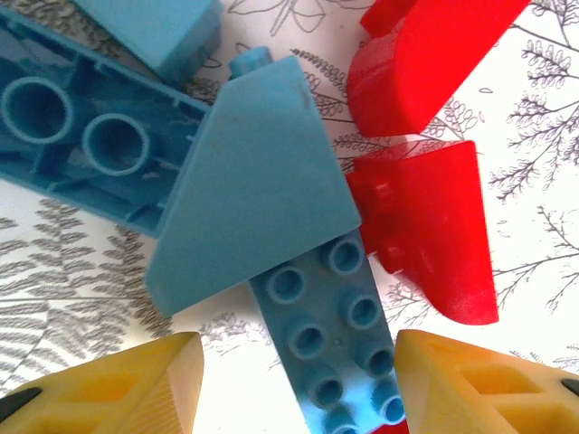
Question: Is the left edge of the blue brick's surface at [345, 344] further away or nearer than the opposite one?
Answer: nearer

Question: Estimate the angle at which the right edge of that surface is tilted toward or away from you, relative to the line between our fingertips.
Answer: away from me by 13°

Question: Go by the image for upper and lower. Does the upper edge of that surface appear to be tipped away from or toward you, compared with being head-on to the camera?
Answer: toward me

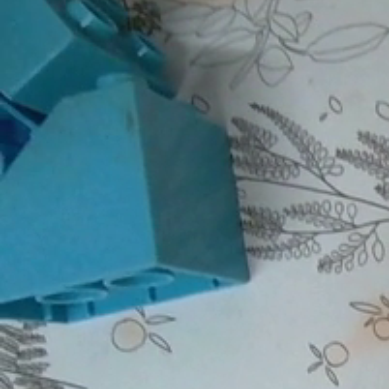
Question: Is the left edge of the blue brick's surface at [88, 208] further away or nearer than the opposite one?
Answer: further away

